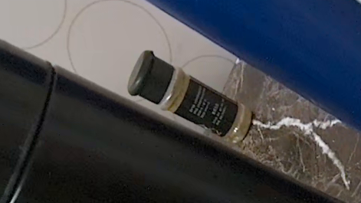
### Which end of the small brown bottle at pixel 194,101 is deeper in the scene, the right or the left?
The right end.

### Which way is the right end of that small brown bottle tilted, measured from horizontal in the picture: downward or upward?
Downward.

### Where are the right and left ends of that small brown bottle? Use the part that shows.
249,130 and 133,69

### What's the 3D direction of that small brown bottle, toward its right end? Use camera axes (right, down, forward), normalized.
x=0.88, y=0.42, z=0.23

